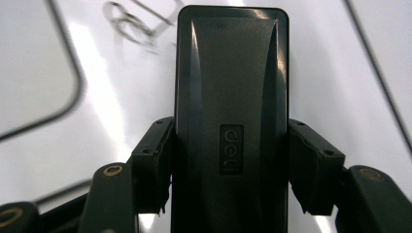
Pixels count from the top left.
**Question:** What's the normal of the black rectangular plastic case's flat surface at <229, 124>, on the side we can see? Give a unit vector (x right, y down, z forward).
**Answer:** x=-0.02, y=-0.06, z=-1.00

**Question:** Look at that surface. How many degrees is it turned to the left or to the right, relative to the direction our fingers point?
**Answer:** 2 degrees left

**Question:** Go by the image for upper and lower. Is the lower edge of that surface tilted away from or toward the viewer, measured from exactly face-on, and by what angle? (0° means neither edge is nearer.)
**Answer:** 1 degree toward

